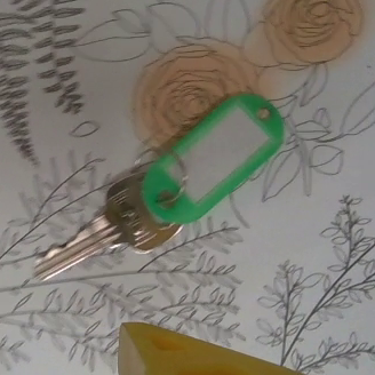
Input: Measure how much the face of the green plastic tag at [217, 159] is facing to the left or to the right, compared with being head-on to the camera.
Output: 11° to the right
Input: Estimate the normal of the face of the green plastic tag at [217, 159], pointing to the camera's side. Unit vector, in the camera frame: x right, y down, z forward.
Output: [0.14, 0.01, -0.99]
